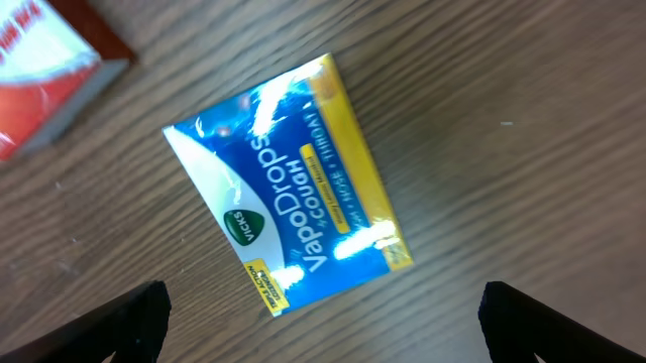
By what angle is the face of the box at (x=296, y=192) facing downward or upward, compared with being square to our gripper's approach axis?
7 deg up
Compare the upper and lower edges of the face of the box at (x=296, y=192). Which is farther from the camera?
lower
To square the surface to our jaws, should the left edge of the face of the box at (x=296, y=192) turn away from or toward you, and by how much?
turn it 2 deg away from me
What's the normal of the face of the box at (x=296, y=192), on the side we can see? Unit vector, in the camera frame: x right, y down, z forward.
x=0.03, y=0.31, z=-0.95
